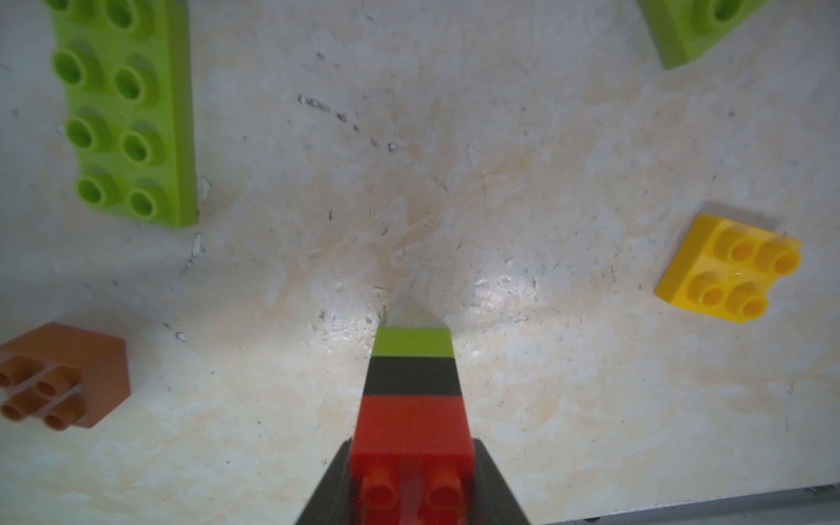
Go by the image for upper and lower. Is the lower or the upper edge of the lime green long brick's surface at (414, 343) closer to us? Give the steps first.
Normal (right, down, forward): [0.03, -0.98, -0.19]
Result: lower
